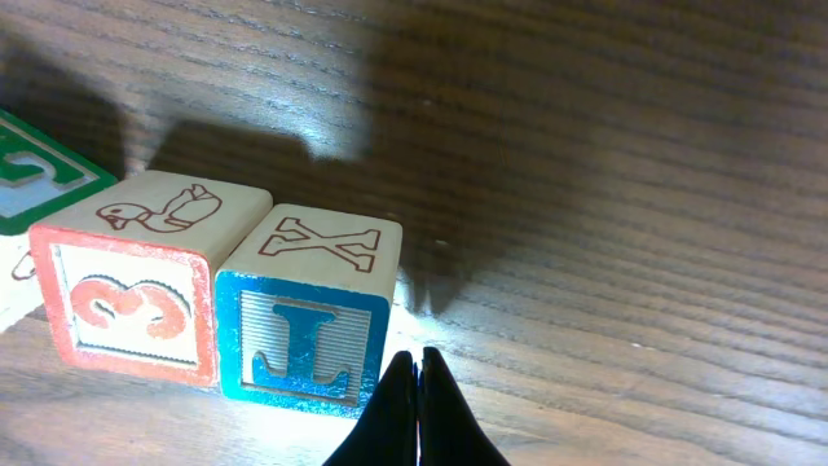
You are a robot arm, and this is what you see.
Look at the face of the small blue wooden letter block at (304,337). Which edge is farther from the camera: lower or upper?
the lower edge
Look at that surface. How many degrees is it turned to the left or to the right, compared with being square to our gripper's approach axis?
0 degrees
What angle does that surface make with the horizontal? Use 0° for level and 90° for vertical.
3 degrees
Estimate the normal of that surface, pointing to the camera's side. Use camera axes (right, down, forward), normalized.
(0.00, 0.39, -0.92)
